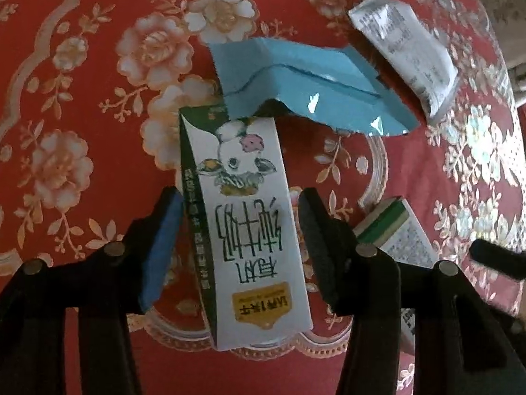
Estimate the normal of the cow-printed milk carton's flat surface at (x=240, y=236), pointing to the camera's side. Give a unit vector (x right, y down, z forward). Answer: (0.21, -0.13, -0.97)
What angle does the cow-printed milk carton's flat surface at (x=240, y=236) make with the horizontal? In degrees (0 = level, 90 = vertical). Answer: 2 degrees
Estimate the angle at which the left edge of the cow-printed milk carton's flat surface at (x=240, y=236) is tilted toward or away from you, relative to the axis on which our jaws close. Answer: 7 degrees toward me
